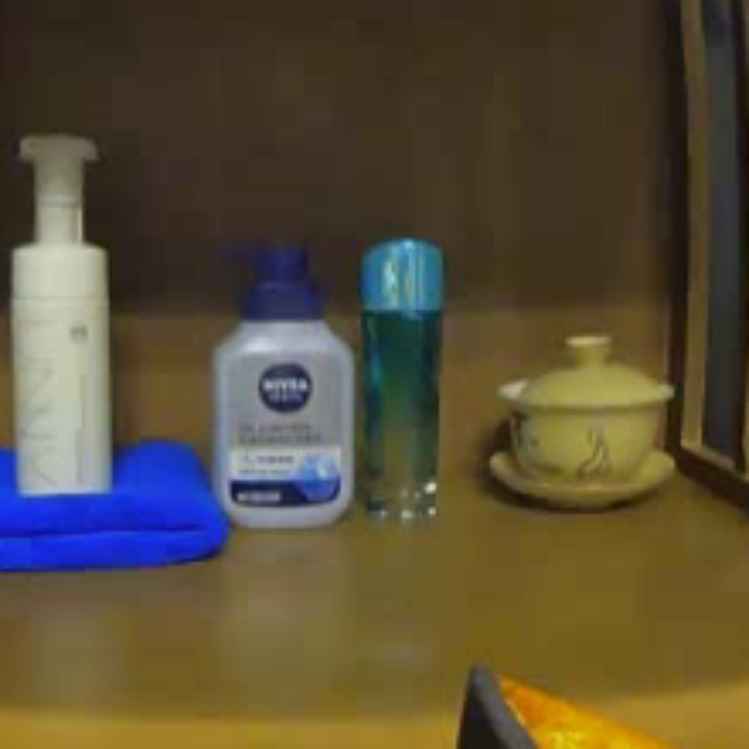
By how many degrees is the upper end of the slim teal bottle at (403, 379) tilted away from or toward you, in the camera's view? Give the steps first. Ends: upper (403, 239); lower (400, 519)
Axis, lower to upper (right, down, forward): (0.00, -0.97, -0.23)
Result: 14 deg toward me
